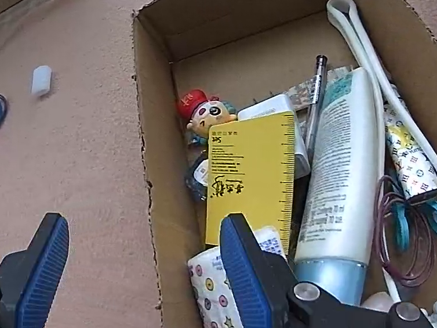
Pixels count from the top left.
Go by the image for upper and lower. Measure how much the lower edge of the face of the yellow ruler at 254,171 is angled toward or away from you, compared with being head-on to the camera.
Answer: 1° toward me
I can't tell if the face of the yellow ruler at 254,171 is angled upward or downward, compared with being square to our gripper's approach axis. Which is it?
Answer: Upward
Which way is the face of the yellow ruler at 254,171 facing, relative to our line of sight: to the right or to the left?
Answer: To the left
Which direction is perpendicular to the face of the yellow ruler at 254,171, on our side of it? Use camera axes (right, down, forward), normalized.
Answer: (-0.40, -0.03, -0.91)
